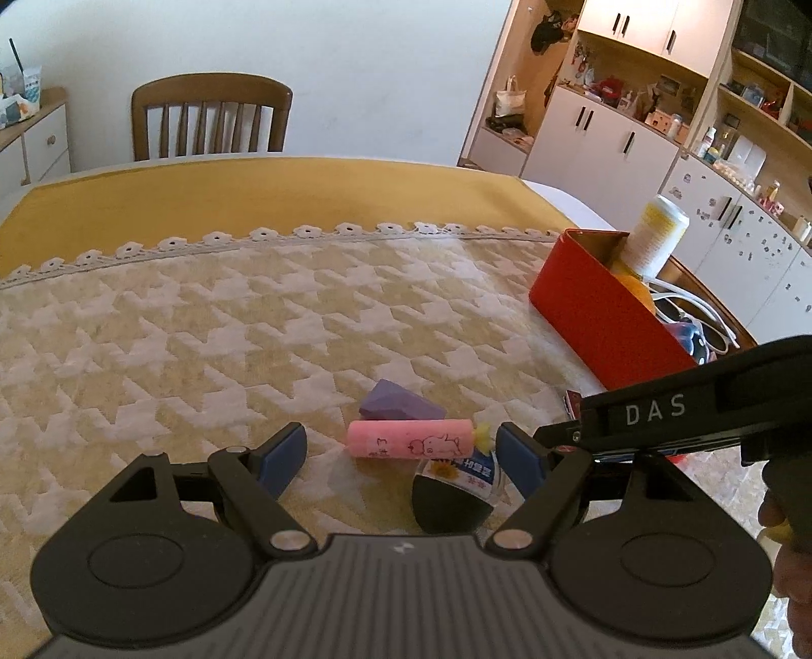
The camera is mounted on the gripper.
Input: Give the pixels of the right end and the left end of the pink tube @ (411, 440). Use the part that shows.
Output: (475, 440) and (347, 438)
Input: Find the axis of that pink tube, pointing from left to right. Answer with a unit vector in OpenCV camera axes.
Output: [0.99, -0.03, -0.15]
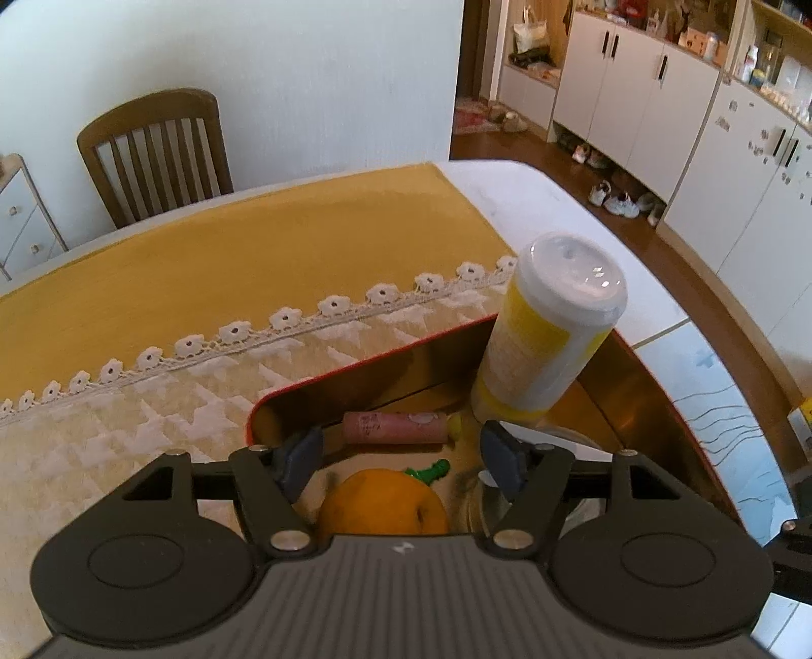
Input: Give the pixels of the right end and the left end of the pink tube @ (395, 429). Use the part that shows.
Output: (447, 429) and (342, 427)
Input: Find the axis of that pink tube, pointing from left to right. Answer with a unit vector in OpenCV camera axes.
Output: [1.00, 0.04, 0.09]
